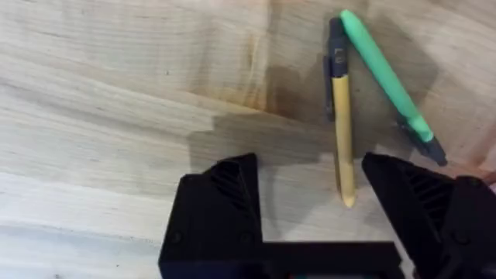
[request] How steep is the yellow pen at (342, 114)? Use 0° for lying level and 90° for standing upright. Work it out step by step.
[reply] Ends: lower (349, 206); upper (335, 17)
Axis, upper to lower (right, down, forward): x=0.24, y=0.83, z=0.51
Up: x=0.10, y=0.48, z=-0.87
Result: 1 deg
